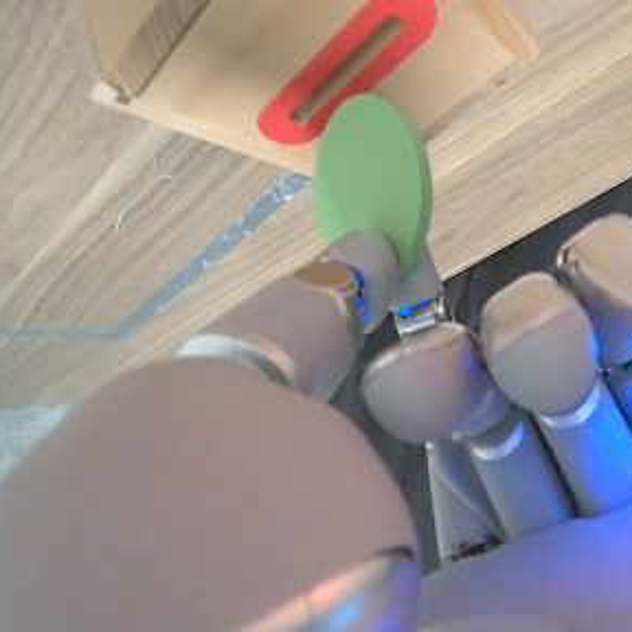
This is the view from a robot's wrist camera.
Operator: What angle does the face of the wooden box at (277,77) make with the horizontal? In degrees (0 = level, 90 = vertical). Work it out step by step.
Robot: Normal (right, down, forward): (0.14, 0.96, -0.25)
Up: (0.20, 0.93, -0.32)
Result: 5°
